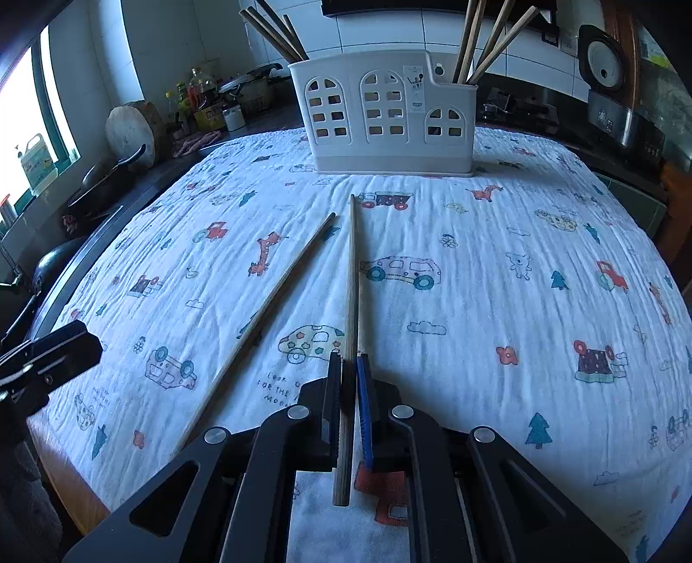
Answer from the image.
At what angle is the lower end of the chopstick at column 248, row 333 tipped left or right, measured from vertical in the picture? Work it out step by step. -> Ends: lower column 175, row 459; upper column 333, row 212
Result: 33° left
